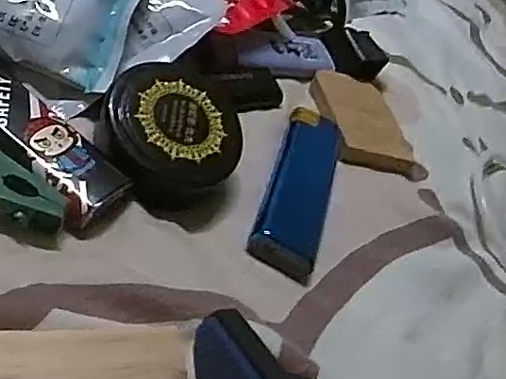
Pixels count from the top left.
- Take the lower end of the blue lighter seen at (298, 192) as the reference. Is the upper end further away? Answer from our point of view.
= yes
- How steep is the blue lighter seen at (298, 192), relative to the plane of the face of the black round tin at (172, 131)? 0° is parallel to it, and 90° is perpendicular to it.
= 12°
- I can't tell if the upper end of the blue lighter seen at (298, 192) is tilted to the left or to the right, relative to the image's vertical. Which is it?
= to the right
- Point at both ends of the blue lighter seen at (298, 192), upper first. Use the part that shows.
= (319, 112) and (274, 272)
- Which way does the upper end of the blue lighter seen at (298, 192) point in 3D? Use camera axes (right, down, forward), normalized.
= [0.24, -0.59, 0.77]
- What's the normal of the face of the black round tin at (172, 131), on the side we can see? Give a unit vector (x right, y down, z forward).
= [0.47, -0.45, -0.76]
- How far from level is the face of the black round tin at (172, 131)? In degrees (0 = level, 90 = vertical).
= 17°
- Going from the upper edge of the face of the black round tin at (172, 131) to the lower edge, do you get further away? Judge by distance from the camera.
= no
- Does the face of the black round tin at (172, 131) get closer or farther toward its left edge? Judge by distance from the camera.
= closer
